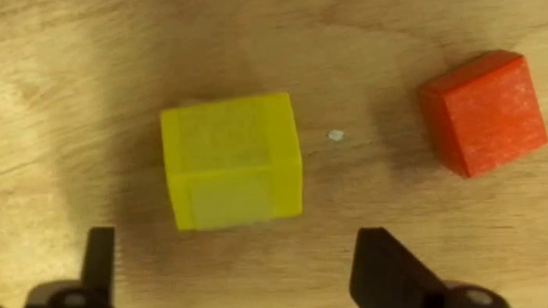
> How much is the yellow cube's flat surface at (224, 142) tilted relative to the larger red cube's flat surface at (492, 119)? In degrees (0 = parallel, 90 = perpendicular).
32 degrees
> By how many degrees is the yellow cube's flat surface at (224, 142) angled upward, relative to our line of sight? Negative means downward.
17
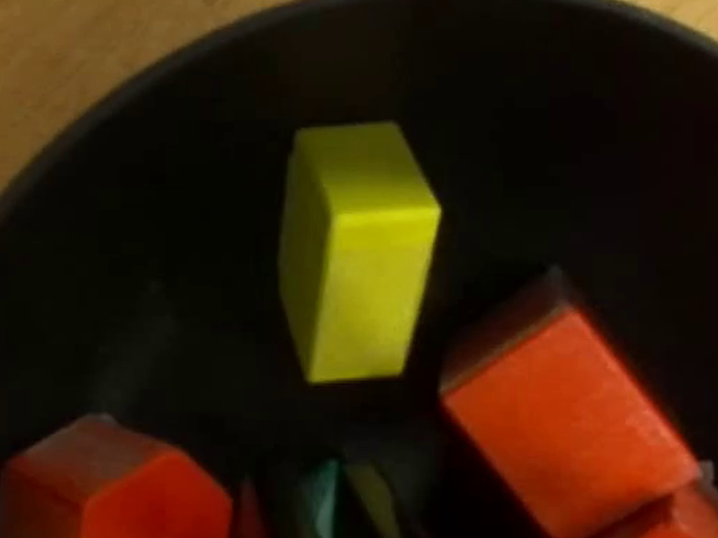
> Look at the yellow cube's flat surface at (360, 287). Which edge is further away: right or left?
right
